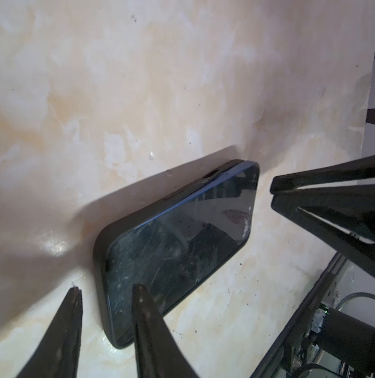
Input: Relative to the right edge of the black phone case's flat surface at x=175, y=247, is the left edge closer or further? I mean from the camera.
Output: closer
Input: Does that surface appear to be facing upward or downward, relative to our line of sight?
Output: down
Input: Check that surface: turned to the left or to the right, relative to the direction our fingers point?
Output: right
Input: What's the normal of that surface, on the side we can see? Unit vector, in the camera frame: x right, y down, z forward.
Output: (0.78, 0.23, -0.58)
